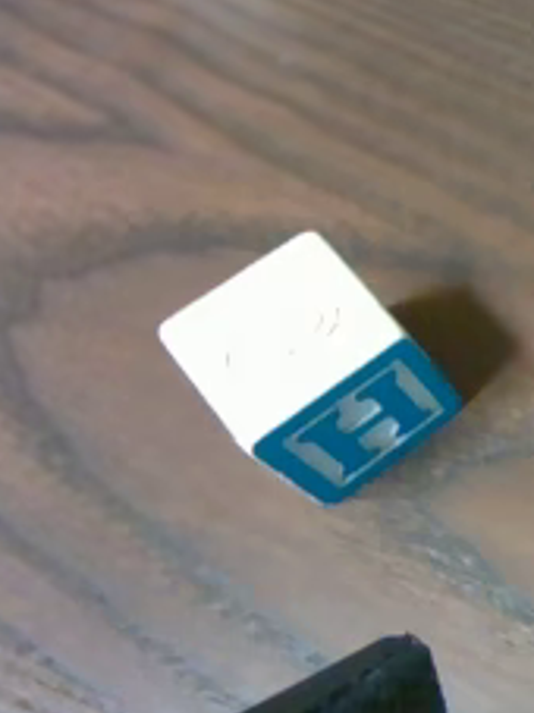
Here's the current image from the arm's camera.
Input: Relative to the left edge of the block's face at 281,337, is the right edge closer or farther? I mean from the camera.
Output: Closer
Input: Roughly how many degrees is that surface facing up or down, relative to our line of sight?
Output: 29° up
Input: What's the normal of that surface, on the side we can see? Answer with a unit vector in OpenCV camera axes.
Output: (-0.42, -0.43, -0.80)
